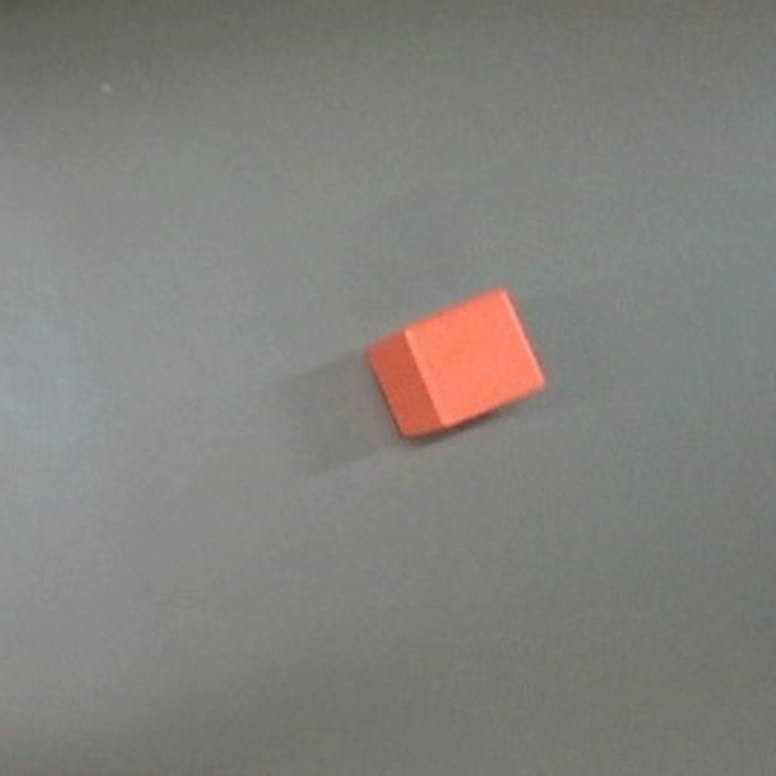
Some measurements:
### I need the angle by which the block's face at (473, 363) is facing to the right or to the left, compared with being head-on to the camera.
right by 21 degrees

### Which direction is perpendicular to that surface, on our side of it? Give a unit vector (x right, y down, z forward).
[0.30, -0.09, -0.95]

